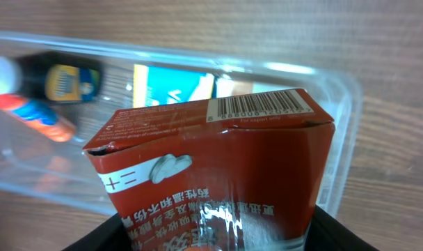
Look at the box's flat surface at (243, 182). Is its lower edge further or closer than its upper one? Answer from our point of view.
Further.
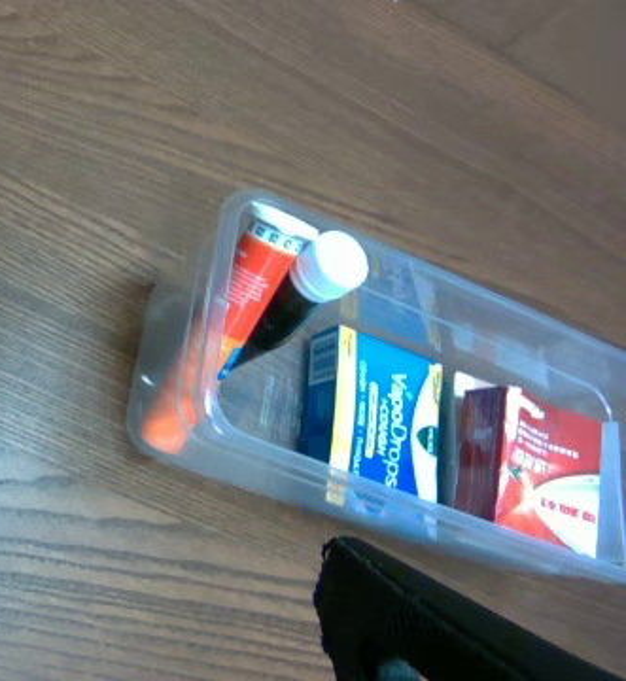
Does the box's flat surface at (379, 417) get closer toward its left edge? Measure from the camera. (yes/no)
Yes.
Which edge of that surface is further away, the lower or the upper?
Upper.
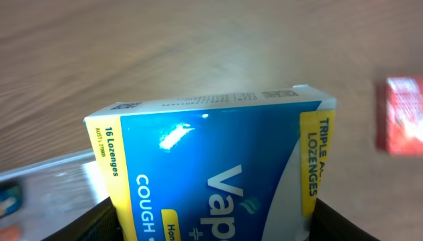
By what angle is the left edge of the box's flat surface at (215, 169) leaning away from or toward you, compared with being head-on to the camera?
Away by 3 degrees.
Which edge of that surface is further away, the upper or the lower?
Lower.
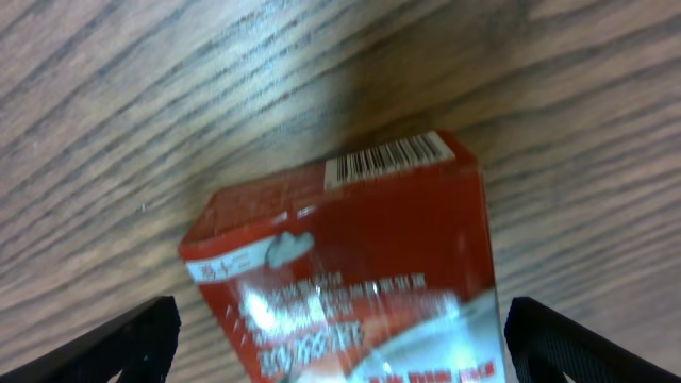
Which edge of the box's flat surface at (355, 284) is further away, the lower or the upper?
Lower.
